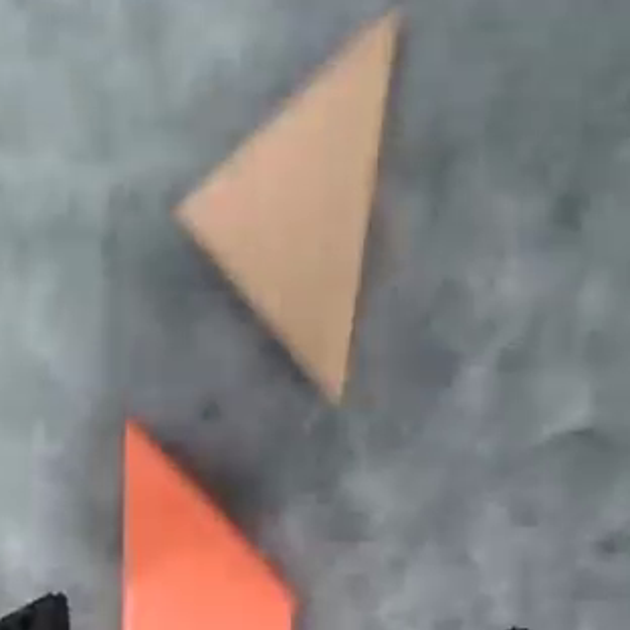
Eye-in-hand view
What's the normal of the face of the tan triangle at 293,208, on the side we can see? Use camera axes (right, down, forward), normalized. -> [0.13, 0.16, -0.98]
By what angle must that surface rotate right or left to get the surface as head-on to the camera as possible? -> Turn it left by 6 degrees.
